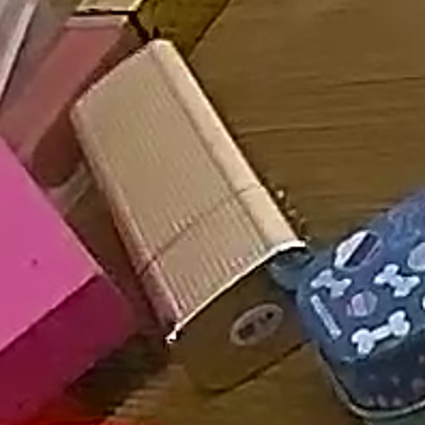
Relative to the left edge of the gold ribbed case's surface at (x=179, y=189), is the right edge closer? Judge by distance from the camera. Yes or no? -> Yes.
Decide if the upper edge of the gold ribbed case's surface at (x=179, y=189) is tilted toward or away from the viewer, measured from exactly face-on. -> Away.
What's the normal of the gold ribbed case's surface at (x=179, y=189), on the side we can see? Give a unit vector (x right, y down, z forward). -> [-0.48, -0.64, -0.59]
